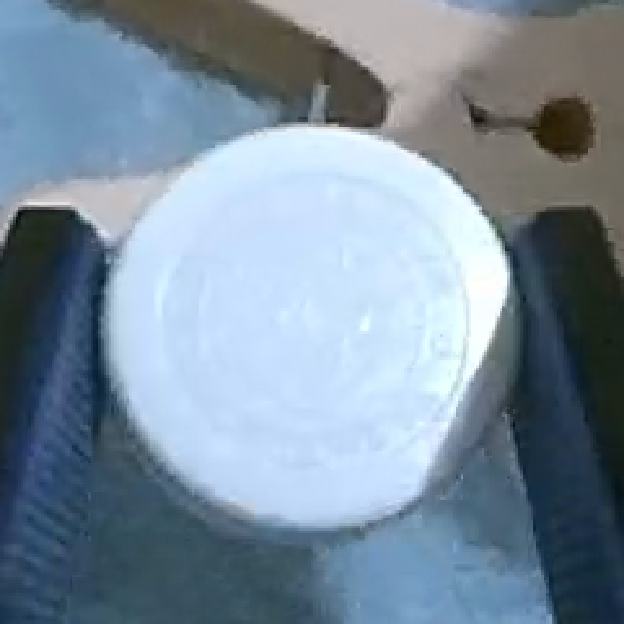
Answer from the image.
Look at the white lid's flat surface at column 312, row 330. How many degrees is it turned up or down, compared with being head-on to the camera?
up by 12 deg
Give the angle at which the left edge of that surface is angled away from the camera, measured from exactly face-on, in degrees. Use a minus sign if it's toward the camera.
-6
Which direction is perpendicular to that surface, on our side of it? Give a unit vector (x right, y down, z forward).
[0.10, -0.21, -0.97]
